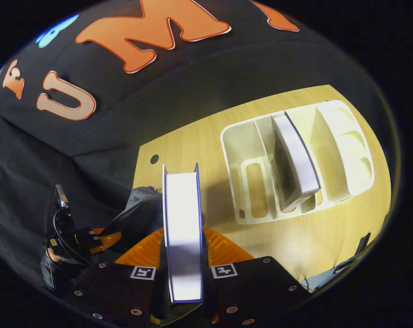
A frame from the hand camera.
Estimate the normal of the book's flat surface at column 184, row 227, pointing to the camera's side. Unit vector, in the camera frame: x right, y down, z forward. [0.15, -0.41, -0.90]
